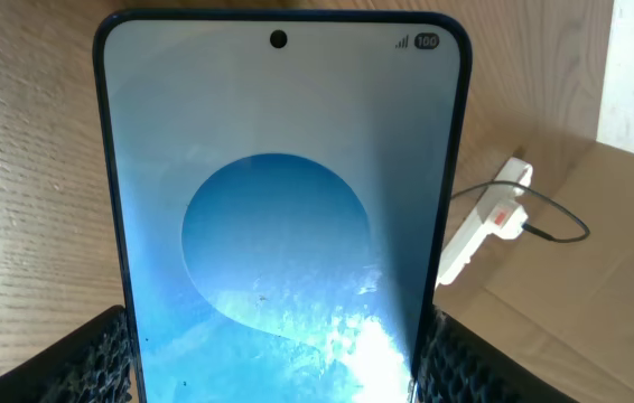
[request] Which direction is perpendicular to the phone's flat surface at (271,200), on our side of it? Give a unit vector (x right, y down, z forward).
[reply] [0.08, 0.30, -0.95]
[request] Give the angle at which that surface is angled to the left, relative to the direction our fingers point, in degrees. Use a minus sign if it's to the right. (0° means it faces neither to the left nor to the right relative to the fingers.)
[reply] 0
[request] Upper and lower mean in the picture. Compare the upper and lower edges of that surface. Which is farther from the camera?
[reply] the lower edge
